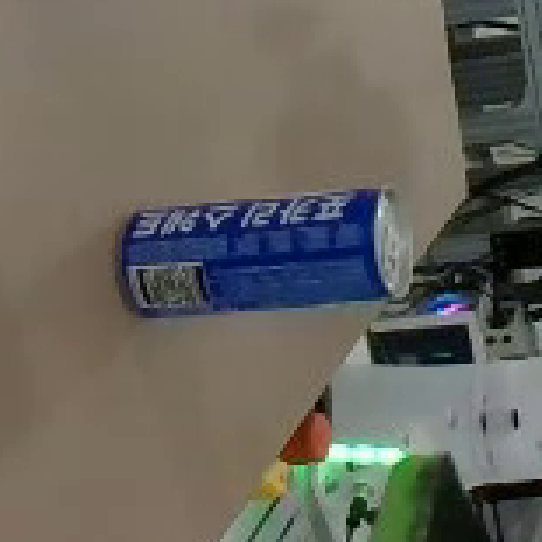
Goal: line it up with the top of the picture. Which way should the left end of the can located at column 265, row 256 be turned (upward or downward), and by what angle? Turn it up by 8°.
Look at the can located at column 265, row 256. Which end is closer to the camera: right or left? Right.
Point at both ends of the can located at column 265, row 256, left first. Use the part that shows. column 121, row 275 and column 409, row 237
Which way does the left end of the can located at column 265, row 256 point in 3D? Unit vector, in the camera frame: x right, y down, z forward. (-0.92, 0.12, 0.37)
